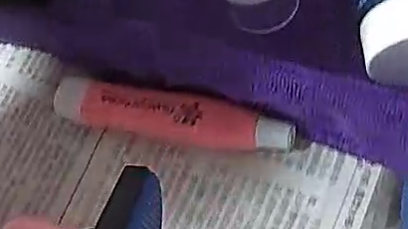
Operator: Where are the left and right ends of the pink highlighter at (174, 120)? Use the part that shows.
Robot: (53, 96) and (296, 141)
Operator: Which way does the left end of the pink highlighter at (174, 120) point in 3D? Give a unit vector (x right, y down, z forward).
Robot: [-0.93, -0.16, 0.33]
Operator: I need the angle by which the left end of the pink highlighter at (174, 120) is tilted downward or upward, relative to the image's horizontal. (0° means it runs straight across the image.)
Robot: 11° up
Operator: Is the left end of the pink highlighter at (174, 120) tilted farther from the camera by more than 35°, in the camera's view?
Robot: No
